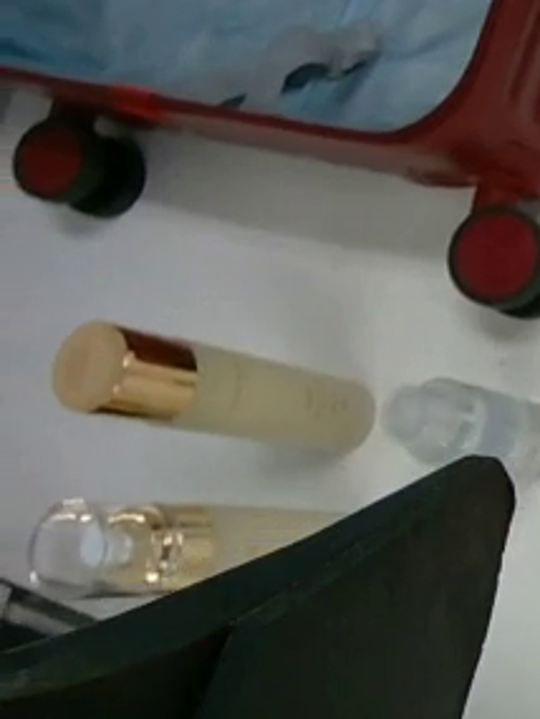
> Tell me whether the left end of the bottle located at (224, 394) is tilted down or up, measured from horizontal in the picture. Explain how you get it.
Ends: left (56, 361); right (371, 423)
Result: Up
